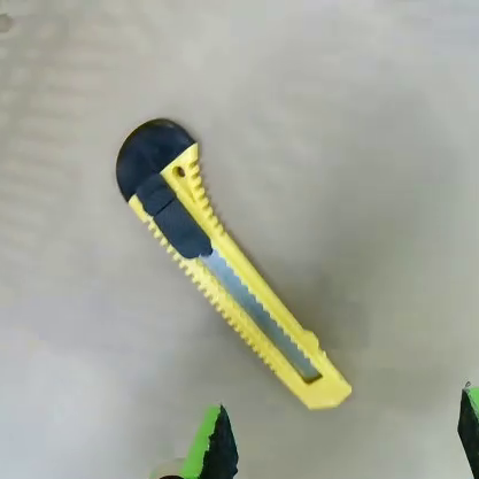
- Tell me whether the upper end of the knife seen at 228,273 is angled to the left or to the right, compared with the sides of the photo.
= to the left
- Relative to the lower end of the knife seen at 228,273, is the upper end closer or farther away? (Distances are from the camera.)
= closer
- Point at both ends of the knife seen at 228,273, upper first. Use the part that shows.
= 128,133 and 334,408
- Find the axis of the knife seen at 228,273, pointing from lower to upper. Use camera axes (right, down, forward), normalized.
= [-0.58, -0.80, -0.16]
